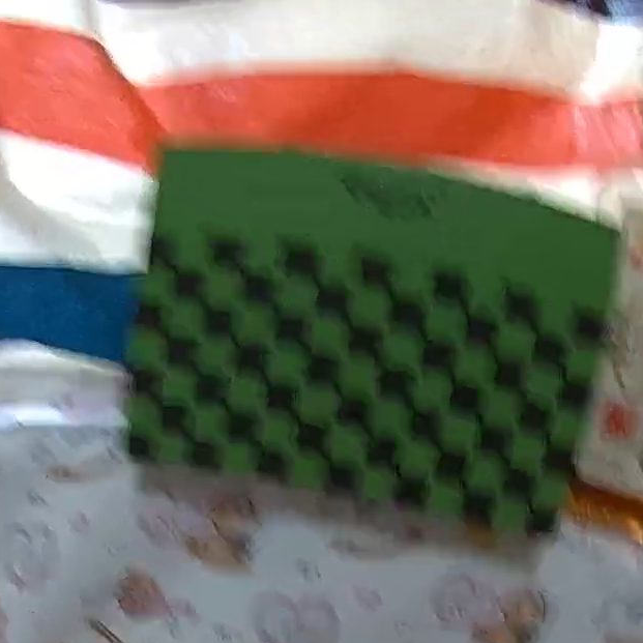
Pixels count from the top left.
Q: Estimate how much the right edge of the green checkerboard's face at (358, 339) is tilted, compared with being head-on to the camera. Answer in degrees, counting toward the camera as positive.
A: 1
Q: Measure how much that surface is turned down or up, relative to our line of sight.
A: 0°
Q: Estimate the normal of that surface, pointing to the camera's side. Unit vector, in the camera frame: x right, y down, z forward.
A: (-0.07, -0.03, -1.00)
